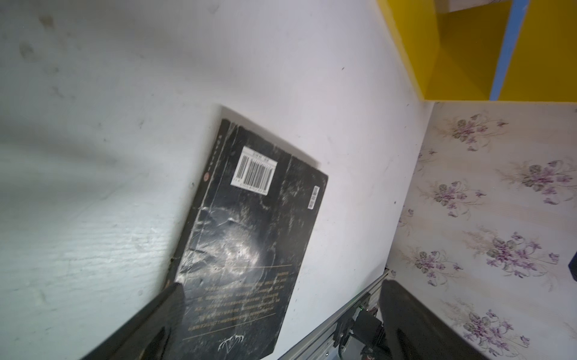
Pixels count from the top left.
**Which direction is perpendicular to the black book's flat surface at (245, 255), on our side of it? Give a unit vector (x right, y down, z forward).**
x=0.69, y=0.22, z=-0.69

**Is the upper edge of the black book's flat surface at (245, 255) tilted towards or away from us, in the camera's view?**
towards

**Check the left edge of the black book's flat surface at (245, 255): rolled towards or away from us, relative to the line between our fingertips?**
towards

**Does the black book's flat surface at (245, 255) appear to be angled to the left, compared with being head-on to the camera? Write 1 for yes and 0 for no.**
0

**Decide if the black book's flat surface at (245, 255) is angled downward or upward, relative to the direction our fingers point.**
up

